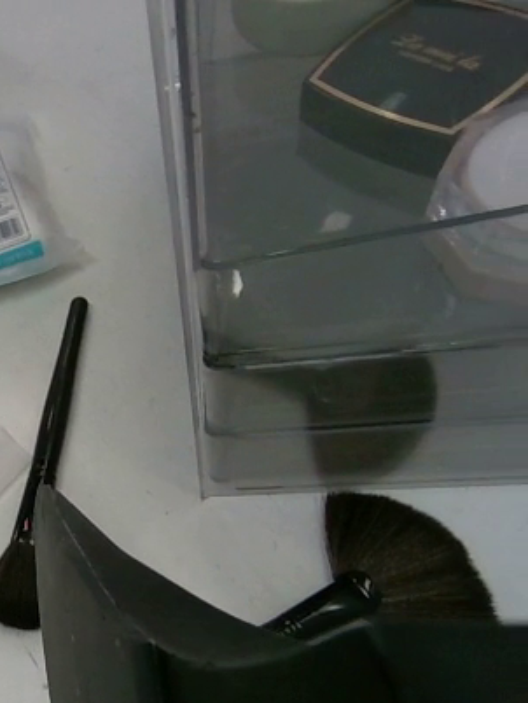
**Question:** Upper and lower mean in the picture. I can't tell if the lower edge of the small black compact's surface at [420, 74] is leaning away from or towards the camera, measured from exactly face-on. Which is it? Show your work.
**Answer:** Normal (right, down, forward): [-0.03, -0.50, -0.86]
Result: towards

